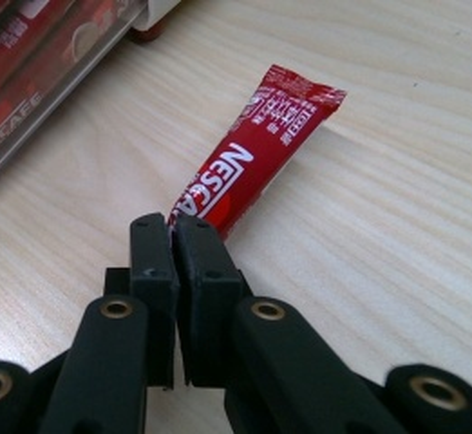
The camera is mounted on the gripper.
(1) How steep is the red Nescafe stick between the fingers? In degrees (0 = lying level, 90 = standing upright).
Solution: 10°
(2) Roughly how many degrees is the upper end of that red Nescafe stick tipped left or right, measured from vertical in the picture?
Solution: 39° right
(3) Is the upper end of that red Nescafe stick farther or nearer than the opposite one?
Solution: Farther
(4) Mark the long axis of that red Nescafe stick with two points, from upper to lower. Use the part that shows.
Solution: (317, 72) and (189, 231)
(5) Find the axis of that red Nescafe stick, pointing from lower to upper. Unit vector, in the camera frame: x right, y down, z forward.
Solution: x=0.59, y=-0.76, z=0.28
